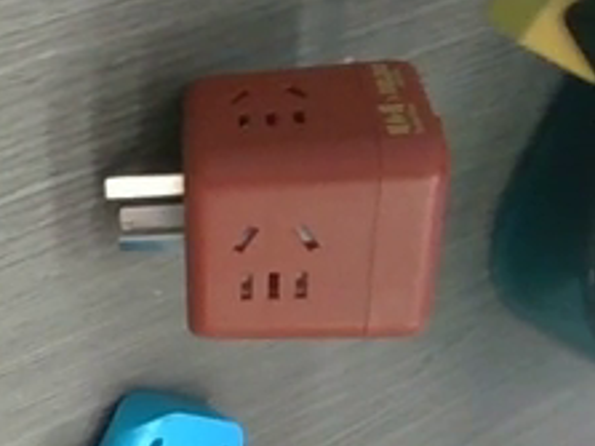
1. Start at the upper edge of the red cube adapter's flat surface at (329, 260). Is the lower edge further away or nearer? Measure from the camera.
further away
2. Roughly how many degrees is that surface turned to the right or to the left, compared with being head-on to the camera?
7° to the right
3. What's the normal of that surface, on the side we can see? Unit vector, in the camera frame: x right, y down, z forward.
[0.09, 0.50, -0.86]
